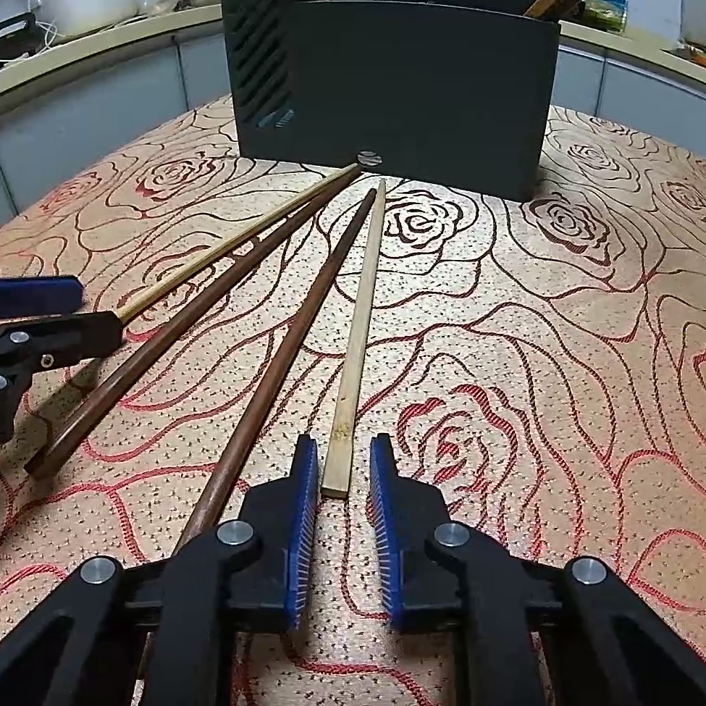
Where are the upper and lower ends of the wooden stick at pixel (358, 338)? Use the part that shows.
(383, 180) and (331, 496)
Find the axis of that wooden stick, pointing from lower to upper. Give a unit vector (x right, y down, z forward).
[0.12, -0.72, 0.68]
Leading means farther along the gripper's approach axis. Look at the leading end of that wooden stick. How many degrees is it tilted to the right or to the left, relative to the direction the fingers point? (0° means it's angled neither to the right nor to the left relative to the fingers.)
9 degrees to the right.
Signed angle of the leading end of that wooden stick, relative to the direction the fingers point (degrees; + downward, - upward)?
-31
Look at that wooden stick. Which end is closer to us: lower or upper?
The lower end.
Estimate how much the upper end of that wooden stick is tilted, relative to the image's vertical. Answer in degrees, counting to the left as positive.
-9
